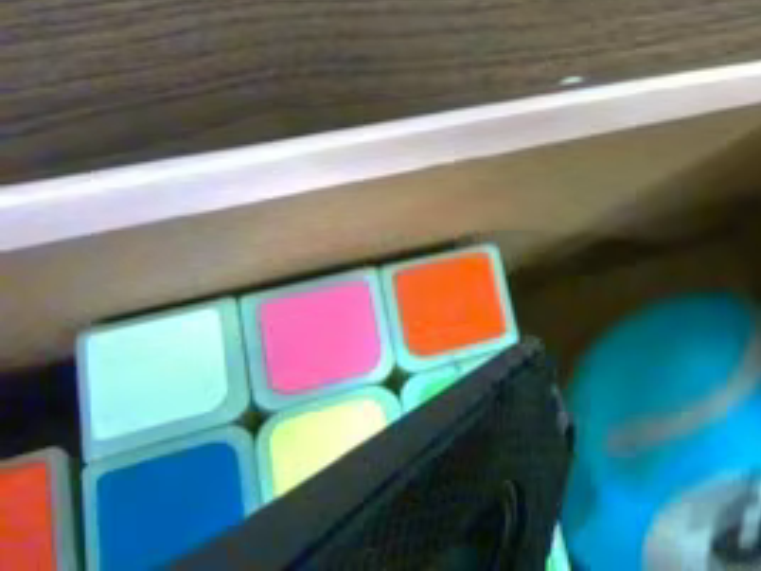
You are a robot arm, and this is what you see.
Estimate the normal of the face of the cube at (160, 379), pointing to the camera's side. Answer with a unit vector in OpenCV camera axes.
(0.06, -0.30, -0.95)
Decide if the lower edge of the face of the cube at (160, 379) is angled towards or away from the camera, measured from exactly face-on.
Towards the camera
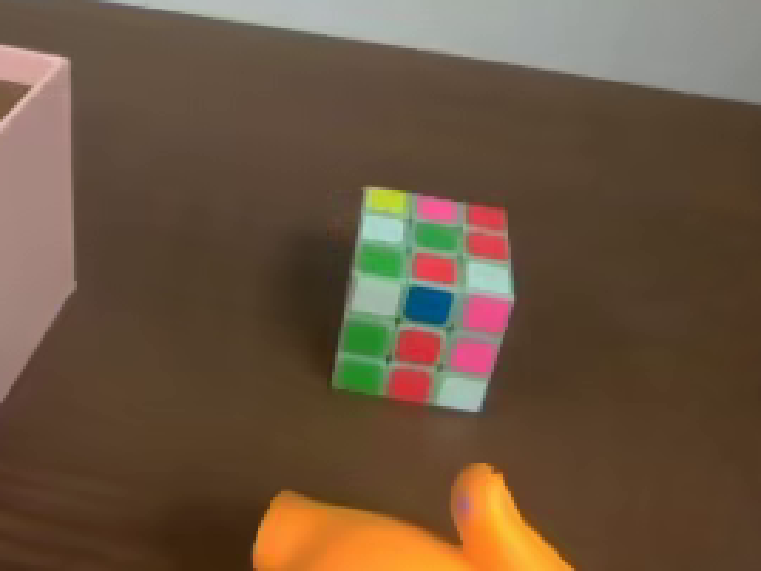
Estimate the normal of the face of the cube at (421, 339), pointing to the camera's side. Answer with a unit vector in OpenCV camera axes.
(-0.07, 0.64, -0.76)
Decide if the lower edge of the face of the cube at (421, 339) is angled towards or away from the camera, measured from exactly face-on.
Away from the camera
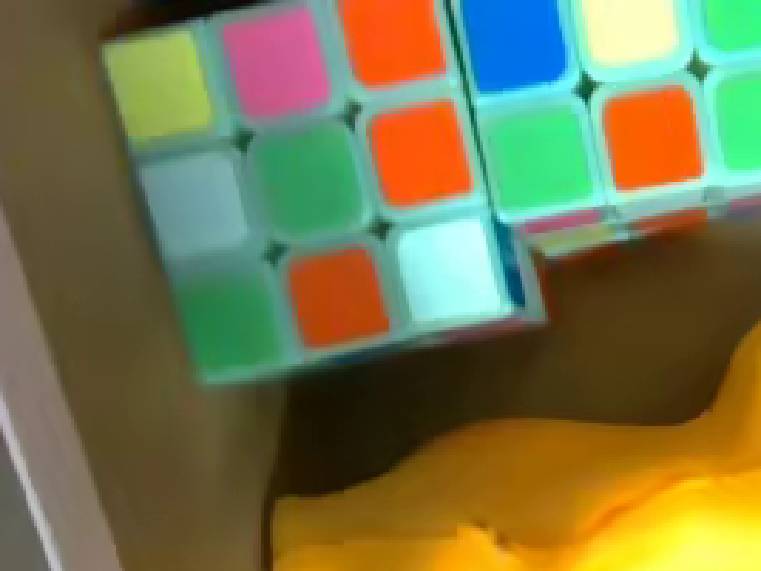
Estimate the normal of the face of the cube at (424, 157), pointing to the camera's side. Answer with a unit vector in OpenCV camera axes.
(-0.30, -0.05, -0.95)
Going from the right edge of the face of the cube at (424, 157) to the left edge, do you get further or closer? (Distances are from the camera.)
Further
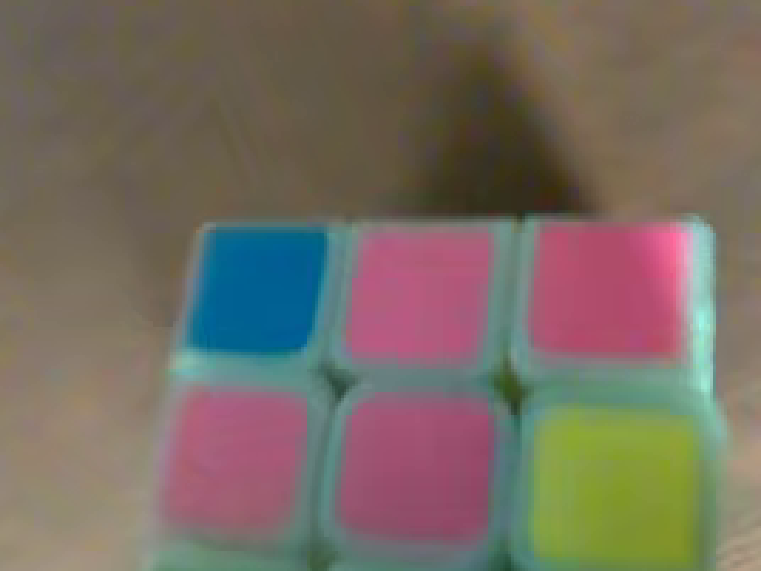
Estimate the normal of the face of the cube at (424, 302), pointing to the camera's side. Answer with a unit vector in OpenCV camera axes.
(-0.22, -0.31, -0.92)
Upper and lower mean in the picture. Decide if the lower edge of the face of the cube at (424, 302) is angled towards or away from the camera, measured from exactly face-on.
Towards the camera
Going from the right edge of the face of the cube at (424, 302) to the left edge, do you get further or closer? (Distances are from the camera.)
Further
